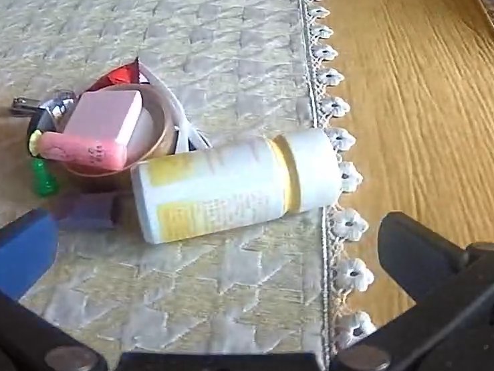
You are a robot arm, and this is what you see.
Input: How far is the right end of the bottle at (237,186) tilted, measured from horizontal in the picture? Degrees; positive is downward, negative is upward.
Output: -16
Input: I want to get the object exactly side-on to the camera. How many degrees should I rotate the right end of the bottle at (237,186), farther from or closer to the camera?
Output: turn it 10 degrees closer to the camera
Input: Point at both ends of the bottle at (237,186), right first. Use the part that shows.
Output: (337,156) and (137,213)
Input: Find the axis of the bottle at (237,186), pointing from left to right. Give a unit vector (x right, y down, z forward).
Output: (0.94, -0.27, 0.18)
